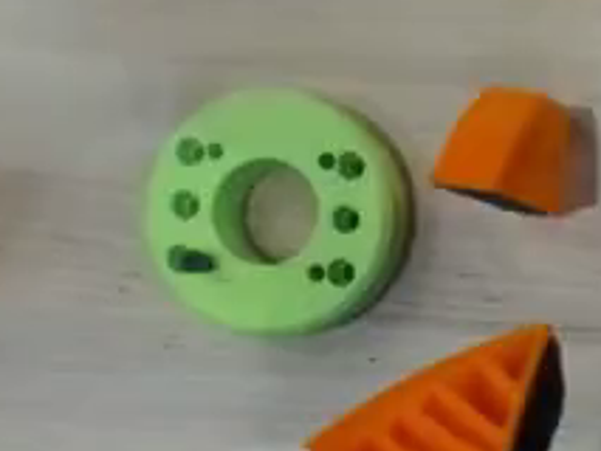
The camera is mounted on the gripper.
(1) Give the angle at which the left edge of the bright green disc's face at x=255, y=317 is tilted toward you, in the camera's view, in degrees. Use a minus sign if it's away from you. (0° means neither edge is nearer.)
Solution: -28
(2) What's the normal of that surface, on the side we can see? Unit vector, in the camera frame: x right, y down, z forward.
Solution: (-0.43, -0.06, -0.90)
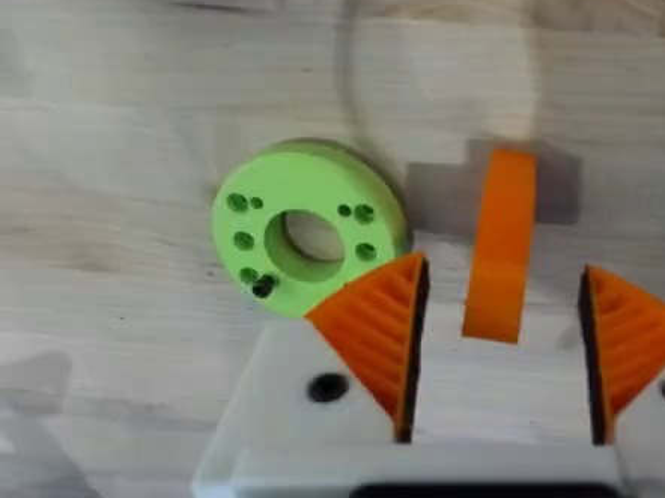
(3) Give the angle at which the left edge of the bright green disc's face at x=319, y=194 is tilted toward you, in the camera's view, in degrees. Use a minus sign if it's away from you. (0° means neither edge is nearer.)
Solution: -22
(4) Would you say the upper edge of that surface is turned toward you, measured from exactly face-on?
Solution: yep
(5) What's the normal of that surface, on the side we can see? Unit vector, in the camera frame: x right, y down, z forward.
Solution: (-0.32, 0.46, -0.83)
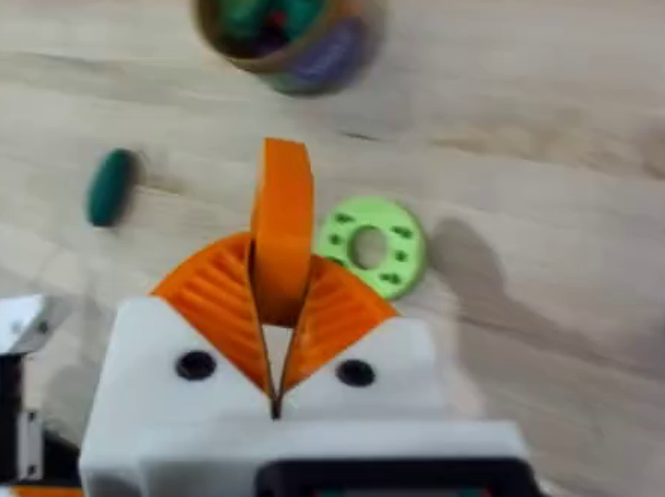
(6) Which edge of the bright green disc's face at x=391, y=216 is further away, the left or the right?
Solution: left
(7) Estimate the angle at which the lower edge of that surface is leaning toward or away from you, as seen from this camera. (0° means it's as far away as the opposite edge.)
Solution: 11° toward
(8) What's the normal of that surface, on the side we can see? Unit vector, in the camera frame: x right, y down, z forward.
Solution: (-0.33, -0.13, -0.94)
